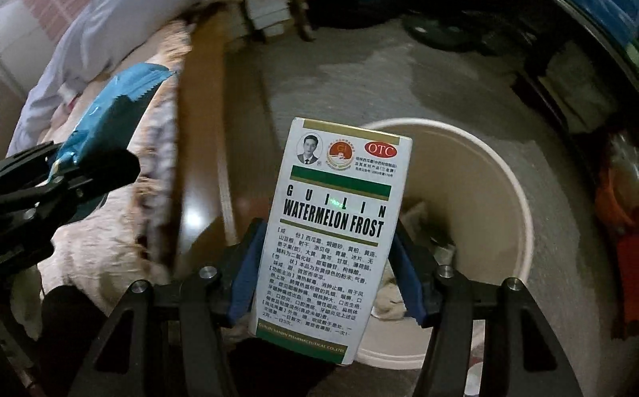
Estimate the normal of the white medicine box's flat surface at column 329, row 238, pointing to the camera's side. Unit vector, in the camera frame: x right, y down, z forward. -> x=-0.21, y=-0.03, z=-0.98
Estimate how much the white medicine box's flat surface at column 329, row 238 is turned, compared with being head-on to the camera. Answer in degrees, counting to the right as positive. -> -10
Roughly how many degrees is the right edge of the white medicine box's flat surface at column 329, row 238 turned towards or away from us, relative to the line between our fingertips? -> 12 degrees towards us.
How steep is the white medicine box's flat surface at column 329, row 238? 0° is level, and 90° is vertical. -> 19 degrees.
